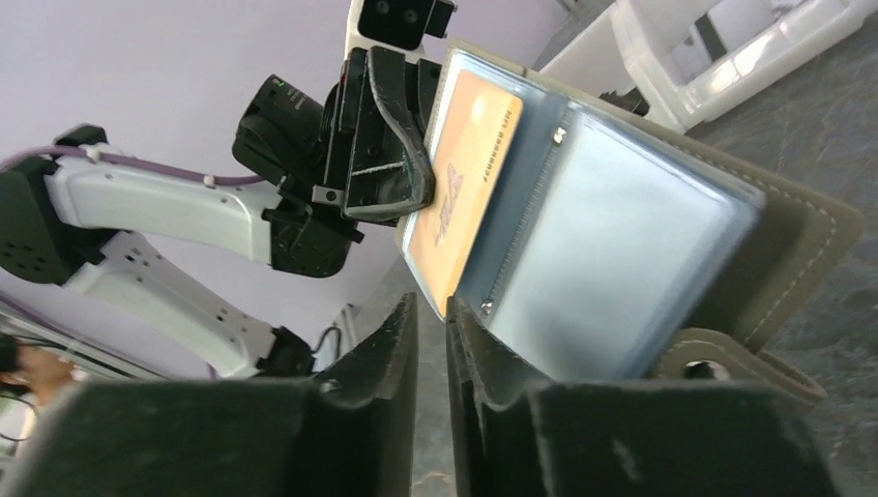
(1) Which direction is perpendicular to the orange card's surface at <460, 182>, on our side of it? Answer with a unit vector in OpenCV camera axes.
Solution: x=-0.91, y=-0.09, z=-0.41
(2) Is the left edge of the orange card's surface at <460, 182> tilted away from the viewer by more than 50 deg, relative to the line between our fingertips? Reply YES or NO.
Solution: YES
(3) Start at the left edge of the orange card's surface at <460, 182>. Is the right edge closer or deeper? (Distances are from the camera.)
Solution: closer
